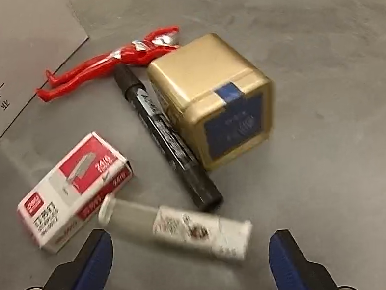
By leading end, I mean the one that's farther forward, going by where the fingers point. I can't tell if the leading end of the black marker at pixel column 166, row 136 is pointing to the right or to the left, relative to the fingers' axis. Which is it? To the left.
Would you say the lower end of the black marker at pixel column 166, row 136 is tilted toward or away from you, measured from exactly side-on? Toward me.
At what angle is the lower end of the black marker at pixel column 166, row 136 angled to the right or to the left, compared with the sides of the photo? To the right by 35 degrees.
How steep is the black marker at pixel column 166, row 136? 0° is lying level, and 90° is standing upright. 0 degrees.
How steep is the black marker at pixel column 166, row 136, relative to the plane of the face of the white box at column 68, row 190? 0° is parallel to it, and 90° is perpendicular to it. 4 degrees.
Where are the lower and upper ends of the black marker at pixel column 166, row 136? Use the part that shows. column 216, row 207 and column 116, row 66
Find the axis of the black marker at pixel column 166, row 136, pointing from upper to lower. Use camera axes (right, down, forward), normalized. [0.51, 0.66, -0.55]
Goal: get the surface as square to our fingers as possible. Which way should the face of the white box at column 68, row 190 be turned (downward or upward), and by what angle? Turn it downward by 42 degrees.
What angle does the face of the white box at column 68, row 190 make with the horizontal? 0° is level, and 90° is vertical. 5 degrees.
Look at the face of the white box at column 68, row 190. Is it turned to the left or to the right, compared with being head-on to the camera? To the left.
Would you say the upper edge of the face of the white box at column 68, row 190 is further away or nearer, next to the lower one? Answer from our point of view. Further away.
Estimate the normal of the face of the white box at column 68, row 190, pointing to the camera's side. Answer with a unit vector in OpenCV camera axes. [-0.16, -0.48, -0.86]
